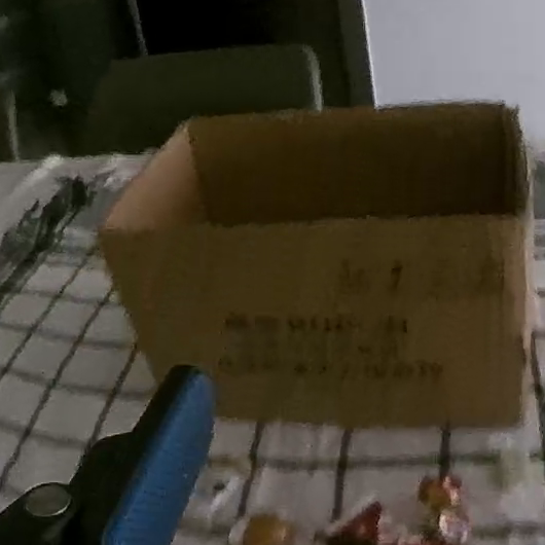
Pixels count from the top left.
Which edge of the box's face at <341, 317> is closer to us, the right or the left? Right
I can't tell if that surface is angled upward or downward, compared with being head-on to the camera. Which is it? Down
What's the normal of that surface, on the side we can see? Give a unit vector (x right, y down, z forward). (-0.27, 0.61, -0.75)
